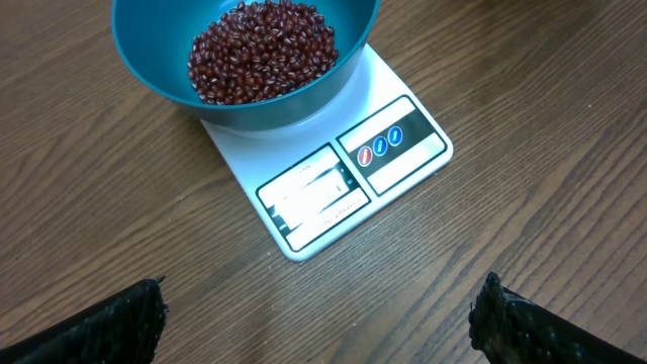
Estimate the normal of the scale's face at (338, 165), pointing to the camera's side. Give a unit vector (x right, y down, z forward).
[-0.03, -0.25, -0.97]
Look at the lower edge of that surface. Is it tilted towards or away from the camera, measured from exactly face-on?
Towards.
